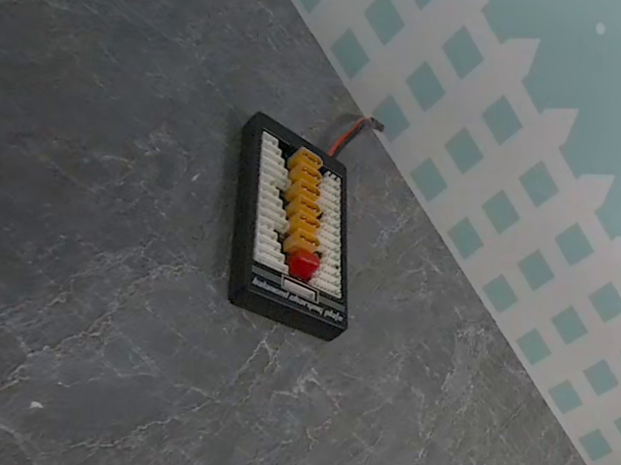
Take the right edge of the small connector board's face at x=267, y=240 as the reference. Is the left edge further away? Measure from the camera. No
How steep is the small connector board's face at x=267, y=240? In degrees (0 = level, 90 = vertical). 1 degree
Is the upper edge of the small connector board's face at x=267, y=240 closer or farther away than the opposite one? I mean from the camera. Farther away
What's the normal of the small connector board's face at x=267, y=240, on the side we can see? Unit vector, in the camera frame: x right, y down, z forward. x=0.55, y=-0.52, z=-0.65
